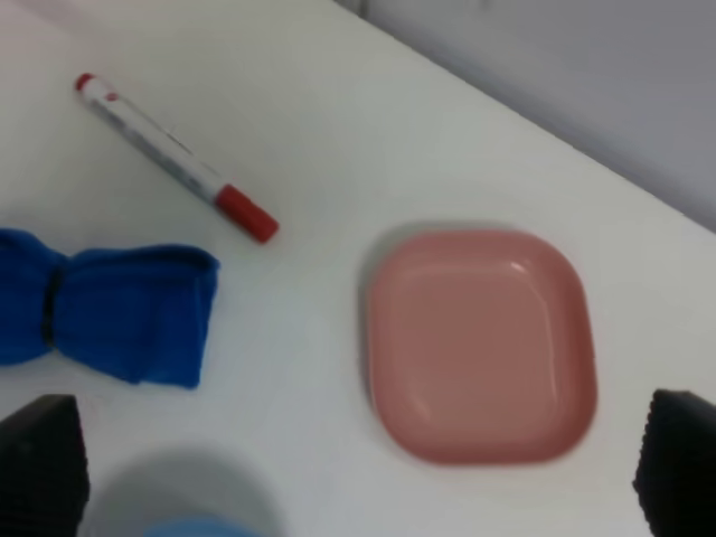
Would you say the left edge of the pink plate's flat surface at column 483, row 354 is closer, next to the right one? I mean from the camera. Yes
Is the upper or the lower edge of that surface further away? Upper
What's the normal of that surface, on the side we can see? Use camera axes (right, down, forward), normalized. x=0.15, y=-0.27, z=-0.95
